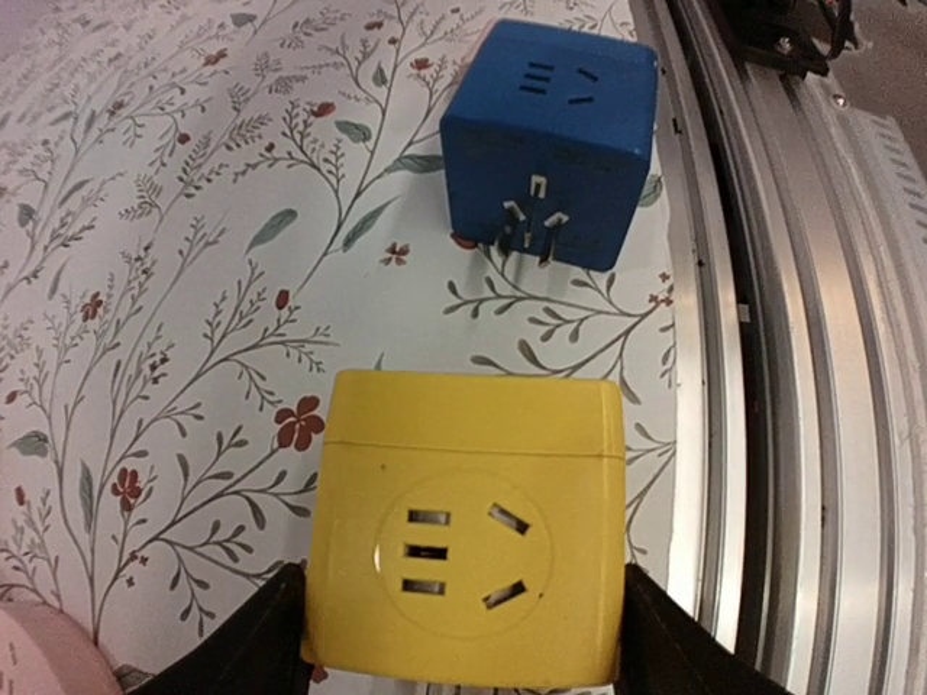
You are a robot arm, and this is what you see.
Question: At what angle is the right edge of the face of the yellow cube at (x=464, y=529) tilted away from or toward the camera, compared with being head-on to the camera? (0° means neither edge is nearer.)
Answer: Toward the camera by 3 deg.

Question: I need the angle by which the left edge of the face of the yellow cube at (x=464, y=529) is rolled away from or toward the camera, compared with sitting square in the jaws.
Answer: Away from the camera by 4 deg.

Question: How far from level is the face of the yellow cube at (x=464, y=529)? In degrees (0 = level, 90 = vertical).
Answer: 0 deg.

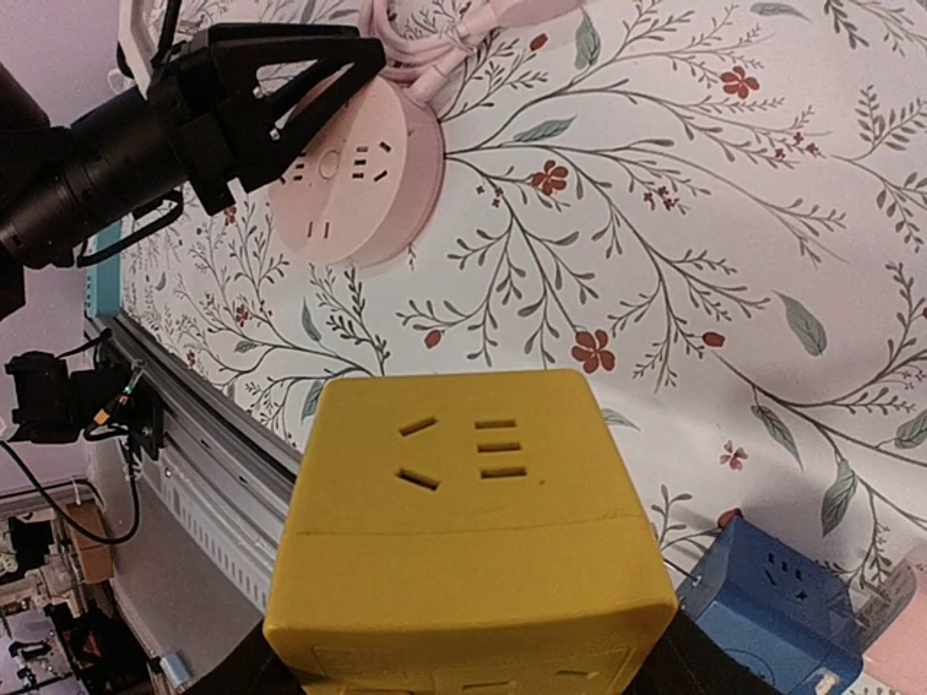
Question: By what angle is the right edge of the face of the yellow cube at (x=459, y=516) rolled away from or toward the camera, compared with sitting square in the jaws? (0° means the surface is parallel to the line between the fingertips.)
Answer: Away from the camera by 1 deg.

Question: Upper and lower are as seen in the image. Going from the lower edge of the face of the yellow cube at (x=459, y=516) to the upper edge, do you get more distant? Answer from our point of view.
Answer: Yes.

